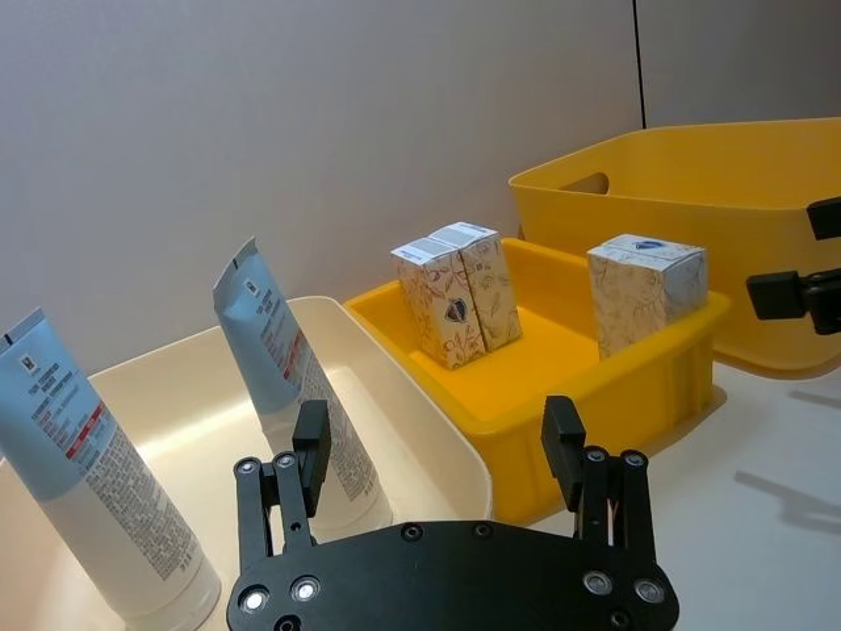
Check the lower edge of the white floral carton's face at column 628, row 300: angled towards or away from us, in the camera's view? Away
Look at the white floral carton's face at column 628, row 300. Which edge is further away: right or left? Left
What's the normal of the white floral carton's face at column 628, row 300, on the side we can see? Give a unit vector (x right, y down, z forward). [-0.86, 0.40, -0.31]
